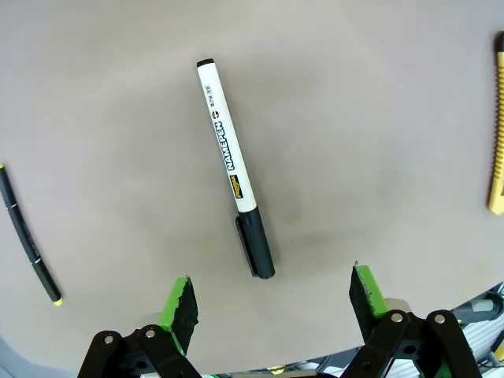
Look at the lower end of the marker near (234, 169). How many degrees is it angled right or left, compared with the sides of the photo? 16 deg right
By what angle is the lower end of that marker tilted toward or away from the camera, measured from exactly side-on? 14 deg away
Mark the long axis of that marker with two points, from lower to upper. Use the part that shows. (265, 278) and (204, 59)
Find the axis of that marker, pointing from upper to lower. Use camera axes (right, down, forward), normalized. (0.25, 0.93, 0.29)
